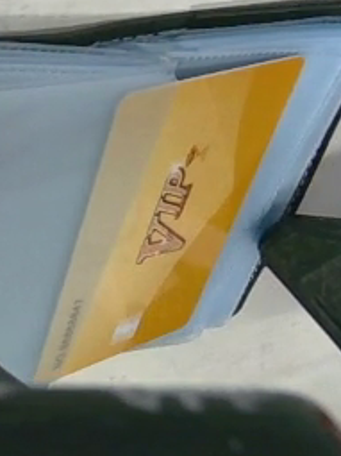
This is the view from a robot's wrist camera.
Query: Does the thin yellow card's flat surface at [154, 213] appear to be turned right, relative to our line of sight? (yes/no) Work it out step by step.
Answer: Normal (right, down, forward): (0.62, 0.59, -0.52)
Result: yes
